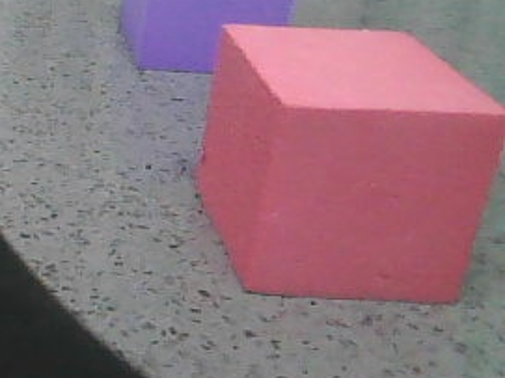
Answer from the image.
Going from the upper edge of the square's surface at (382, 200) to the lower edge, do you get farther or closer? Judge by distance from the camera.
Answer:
farther
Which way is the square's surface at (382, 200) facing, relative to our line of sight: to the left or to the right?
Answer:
to the right
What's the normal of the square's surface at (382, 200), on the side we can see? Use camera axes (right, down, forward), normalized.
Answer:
[0.26, 0.50, -0.83]
